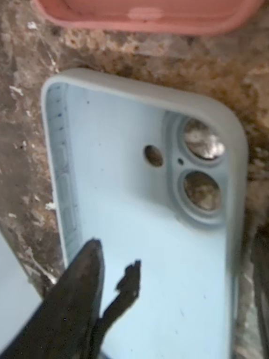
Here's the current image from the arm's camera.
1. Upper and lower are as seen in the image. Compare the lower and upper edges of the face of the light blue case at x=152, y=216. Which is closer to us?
upper
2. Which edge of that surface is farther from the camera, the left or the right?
left
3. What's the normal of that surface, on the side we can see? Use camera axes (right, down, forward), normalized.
(-0.56, 0.51, -0.65)
